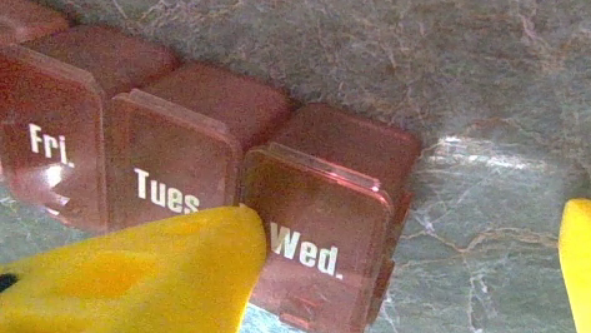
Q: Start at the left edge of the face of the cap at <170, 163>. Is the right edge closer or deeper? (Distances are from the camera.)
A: closer
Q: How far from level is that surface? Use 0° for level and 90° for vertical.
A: 2 deg
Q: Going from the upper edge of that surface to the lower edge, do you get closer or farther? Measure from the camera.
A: farther
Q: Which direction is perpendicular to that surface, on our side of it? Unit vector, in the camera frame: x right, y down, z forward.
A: [-0.44, 0.51, -0.74]
